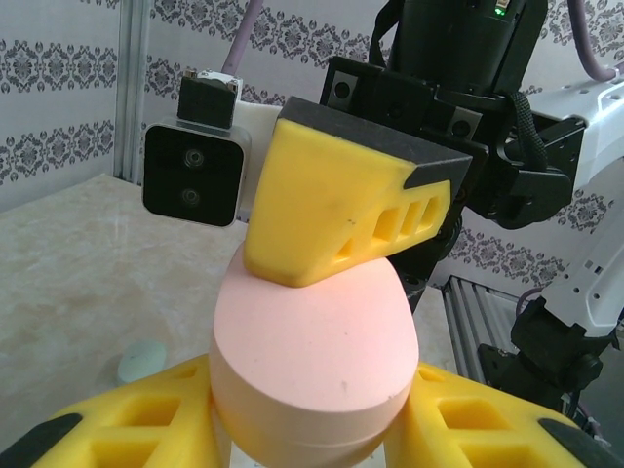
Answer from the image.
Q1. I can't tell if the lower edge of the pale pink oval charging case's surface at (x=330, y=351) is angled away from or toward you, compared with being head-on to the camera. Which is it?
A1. Toward.

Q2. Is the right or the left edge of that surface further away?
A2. Right.

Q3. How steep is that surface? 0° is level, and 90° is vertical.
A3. 11 degrees.

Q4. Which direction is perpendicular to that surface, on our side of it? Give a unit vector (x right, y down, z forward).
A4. [0.16, -0.79, -0.59]

